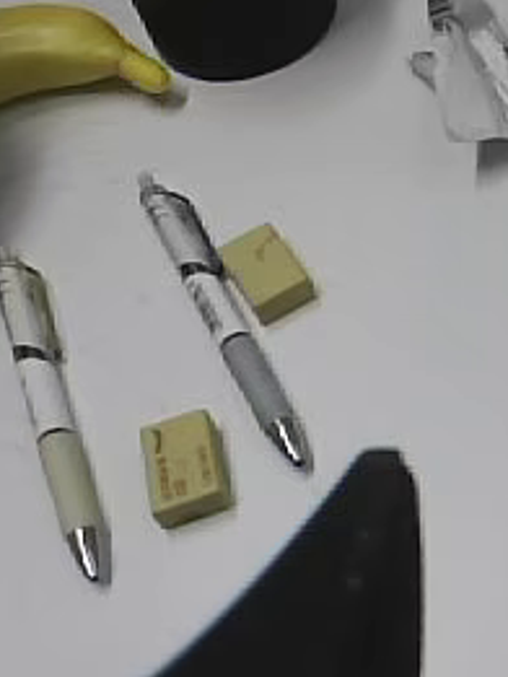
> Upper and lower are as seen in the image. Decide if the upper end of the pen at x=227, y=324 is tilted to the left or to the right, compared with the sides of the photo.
To the left
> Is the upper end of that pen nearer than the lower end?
Nope
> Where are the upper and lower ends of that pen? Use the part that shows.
x=150, y=172 and x=301, y=472
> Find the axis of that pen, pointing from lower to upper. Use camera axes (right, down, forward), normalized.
(-0.34, -0.67, 0.66)
